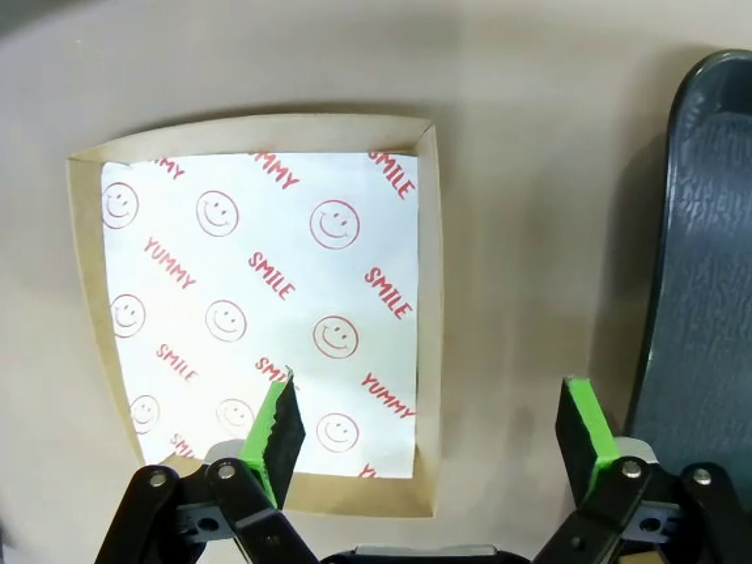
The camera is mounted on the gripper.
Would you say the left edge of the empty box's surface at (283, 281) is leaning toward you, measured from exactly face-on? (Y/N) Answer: N
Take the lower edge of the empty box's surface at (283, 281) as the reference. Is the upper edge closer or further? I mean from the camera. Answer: Closer.
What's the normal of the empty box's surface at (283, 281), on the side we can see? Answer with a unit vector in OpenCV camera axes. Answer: (-0.14, 0.31, -0.94)
